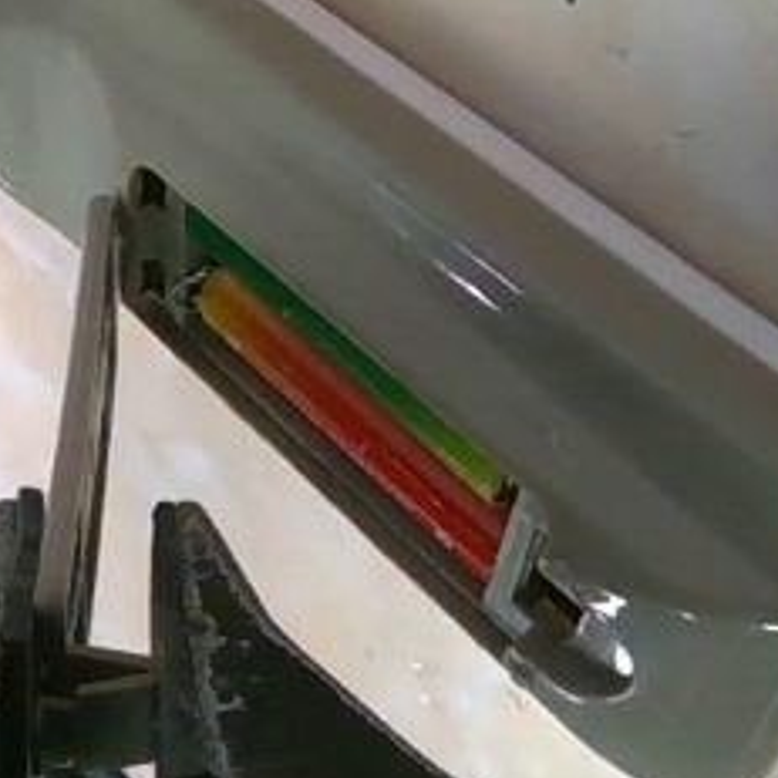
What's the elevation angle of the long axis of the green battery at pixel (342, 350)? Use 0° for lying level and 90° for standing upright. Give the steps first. Ends: right (505, 491); left (183, 213)
Axis, left to right (right, down, forward): x=0.67, y=0.59, z=-0.45
Up: x=-0.70, y=0.49, z=-0.52
Result: 2°
